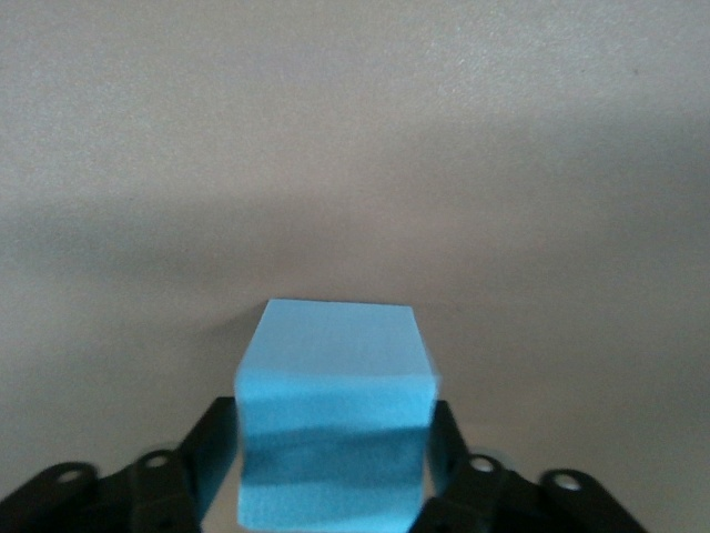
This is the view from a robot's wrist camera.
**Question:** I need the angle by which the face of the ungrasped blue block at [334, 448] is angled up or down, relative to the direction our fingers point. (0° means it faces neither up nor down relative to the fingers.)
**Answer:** down by 7 degrees

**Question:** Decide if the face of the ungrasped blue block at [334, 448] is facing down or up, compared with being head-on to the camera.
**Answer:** down

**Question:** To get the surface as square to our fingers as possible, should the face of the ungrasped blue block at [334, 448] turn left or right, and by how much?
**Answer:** turn it left by 3 degrees

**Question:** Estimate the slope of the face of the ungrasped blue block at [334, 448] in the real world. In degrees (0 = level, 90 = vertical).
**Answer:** 4 degrees

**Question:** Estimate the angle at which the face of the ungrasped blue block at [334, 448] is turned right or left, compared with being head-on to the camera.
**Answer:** 0 degrees

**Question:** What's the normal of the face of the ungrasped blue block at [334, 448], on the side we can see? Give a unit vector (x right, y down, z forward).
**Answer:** (0.05, 0.20, -0.98)

